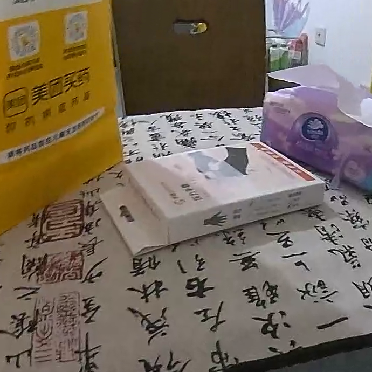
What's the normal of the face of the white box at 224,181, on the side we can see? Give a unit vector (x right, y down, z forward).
x=-0.02, y=-0.88, z=-0.48
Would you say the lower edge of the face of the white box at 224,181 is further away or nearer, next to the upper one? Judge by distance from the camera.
Nearer.
